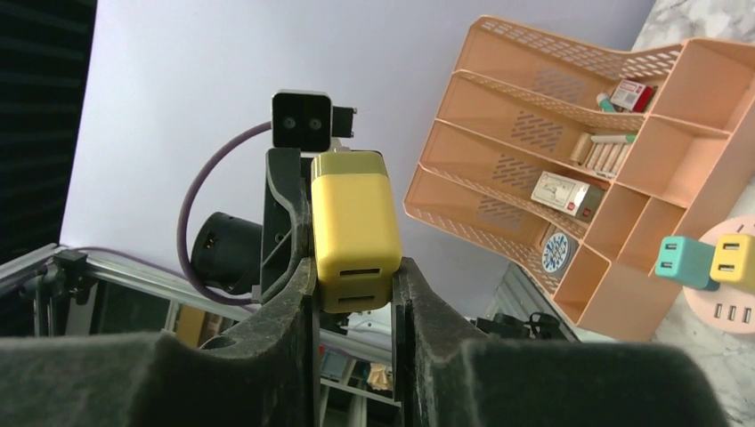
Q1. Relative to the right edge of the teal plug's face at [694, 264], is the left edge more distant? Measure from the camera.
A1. No

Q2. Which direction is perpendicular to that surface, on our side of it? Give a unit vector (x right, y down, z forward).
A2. (0.14, -0.08, -0.99)

